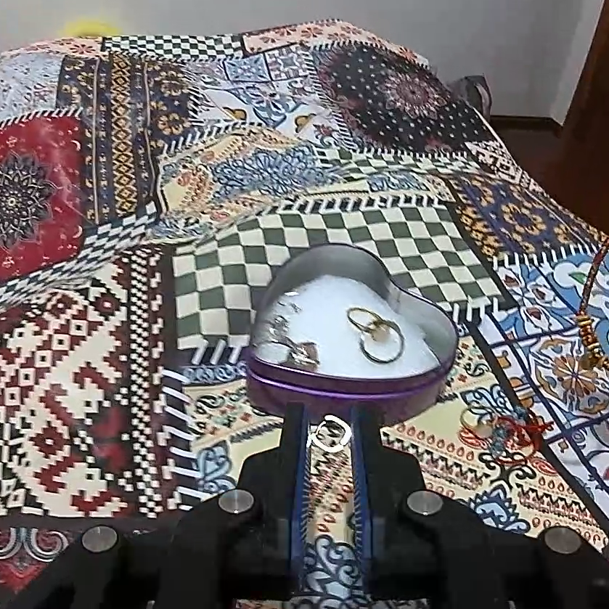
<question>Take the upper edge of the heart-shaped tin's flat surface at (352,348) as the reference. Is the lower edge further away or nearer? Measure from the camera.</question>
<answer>nearer</answer>
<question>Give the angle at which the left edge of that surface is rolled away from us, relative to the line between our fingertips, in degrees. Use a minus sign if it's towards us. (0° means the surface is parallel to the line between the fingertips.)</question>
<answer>-5</answer>
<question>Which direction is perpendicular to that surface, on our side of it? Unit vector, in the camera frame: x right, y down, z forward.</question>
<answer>[0.07, -0.77, -0.63]</answer>
